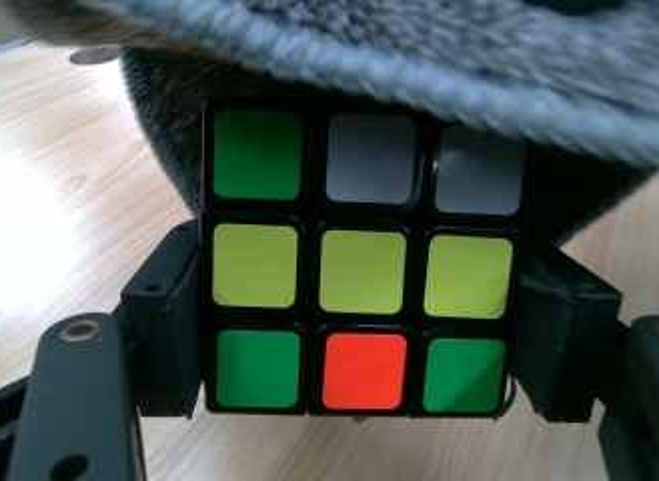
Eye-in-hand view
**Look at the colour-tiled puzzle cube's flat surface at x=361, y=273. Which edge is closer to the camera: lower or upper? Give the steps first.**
Normal (right, down, forward): x=0.03, y=0.14, z=-0.99
Result: Upper.

